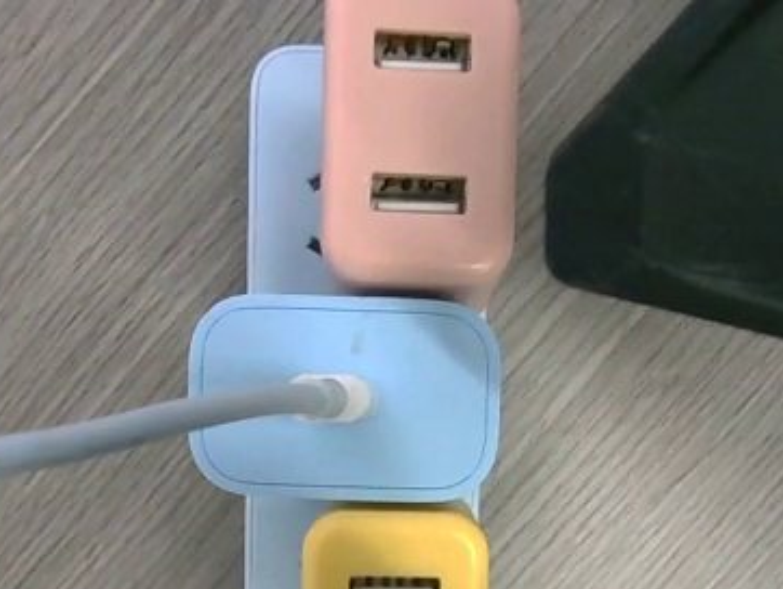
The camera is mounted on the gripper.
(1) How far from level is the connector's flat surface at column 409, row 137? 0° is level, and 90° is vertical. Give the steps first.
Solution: Normal (right, down, forward): [0.00, -0.16, -0.99]
Up: [-0.01, -0.13, -0.99]
Result: 2°
